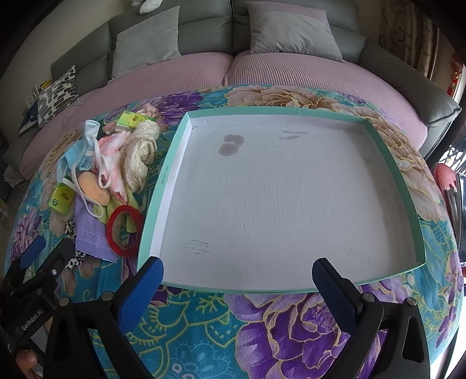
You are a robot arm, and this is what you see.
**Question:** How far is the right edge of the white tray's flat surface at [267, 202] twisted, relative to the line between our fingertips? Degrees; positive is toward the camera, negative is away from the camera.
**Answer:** 6

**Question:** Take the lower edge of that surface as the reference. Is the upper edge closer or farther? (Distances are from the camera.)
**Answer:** farther

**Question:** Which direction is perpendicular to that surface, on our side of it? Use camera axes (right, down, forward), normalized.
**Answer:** x=-0.11, y=-0.55, z=-0.83

